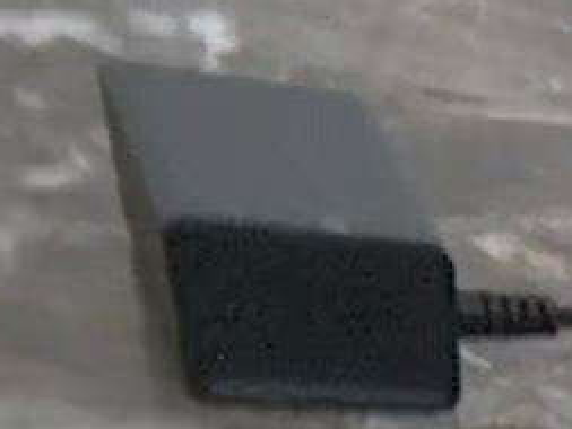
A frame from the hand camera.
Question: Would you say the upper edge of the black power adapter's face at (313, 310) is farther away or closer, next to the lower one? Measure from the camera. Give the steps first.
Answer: Normal (right, down, forward): [0.09, 0.38, -0.92]
Result: Closer.

